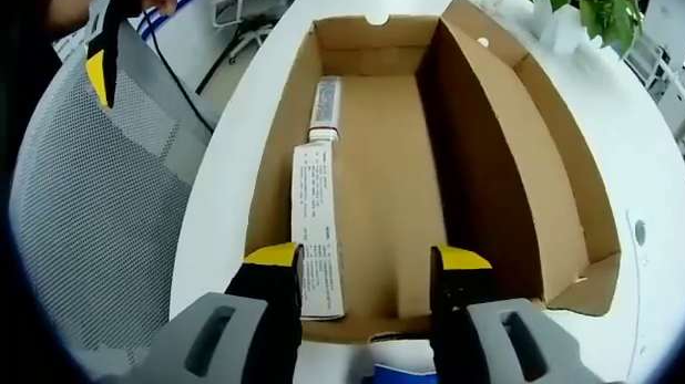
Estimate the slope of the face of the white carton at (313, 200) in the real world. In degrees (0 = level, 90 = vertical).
2 deg
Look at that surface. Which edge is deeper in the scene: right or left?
the left edge
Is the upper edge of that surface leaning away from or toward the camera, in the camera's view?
away from the camera
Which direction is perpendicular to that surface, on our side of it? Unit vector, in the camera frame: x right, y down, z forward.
x=-0.09, y=-0.40, z=-0.91
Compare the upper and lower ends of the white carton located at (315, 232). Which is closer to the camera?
the lower end
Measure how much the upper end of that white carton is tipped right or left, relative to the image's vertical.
6 deg left
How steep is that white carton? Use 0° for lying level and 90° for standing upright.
1 deg
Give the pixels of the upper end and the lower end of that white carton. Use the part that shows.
(309, 143) and (328, 319)
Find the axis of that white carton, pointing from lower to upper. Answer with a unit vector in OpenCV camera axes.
x=-0.13, y=-0.89, z=0.45
